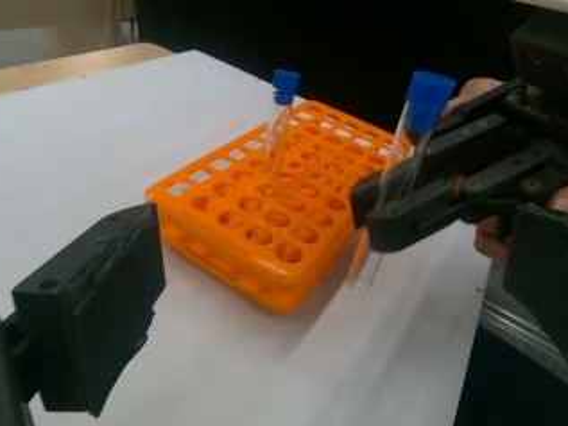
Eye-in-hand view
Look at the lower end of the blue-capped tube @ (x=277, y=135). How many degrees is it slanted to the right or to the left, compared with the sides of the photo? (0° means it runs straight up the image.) Left by 9 deg
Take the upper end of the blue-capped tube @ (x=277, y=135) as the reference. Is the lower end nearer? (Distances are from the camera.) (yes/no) No
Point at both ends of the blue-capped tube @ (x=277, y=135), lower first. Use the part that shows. (x=267, y=196) and (x=287, y=70)
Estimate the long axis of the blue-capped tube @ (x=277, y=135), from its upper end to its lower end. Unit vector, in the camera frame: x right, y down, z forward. (-0.16, 0.85, 0.51)
